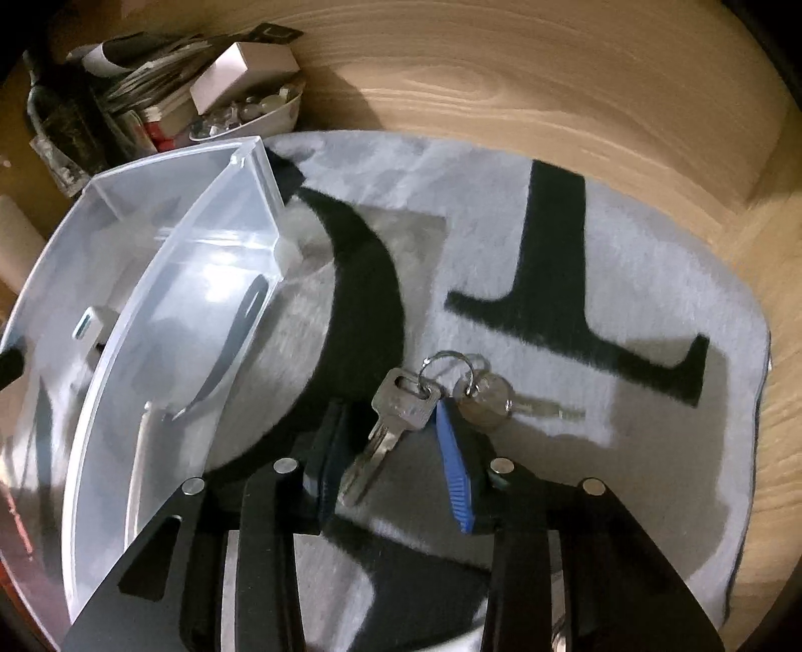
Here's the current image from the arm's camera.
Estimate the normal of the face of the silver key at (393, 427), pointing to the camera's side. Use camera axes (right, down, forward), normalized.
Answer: x=-0.02, y=-0.40, z=-0.92
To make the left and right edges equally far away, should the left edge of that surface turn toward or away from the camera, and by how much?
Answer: turn it 2 degrees toward the camera
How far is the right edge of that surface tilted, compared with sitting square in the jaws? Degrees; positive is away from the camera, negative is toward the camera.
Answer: -2
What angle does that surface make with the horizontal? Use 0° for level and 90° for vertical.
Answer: 3 degrees
